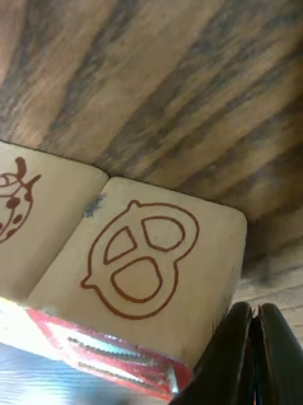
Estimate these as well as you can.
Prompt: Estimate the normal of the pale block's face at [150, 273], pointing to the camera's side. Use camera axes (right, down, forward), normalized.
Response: x=-0.09, y=-0.57, z=-0.82

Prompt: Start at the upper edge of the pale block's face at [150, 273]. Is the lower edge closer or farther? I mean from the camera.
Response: closer

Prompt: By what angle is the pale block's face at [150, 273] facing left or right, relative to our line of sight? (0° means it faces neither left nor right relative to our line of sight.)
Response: left by 6 degrees

